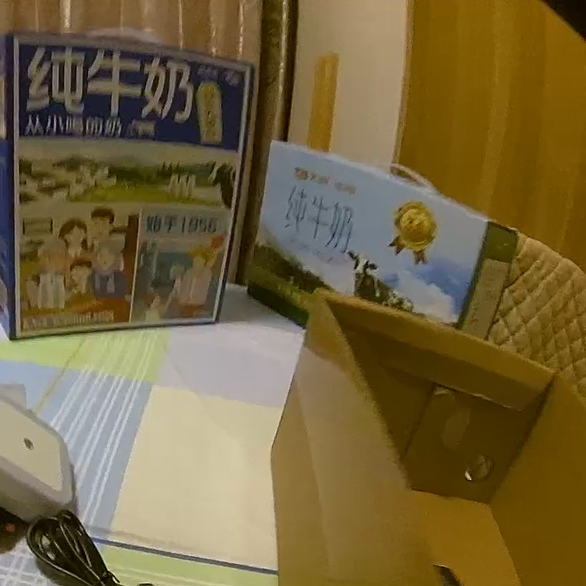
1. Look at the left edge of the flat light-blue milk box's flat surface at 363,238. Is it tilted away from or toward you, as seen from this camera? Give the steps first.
Normal (right, down, forward): [-0.63, 0.05, -0.77]
Result: away
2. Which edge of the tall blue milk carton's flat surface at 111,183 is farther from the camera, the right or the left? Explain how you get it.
Normal (right, down, forward): [0.61, 0.39, -0.69]
Result: right
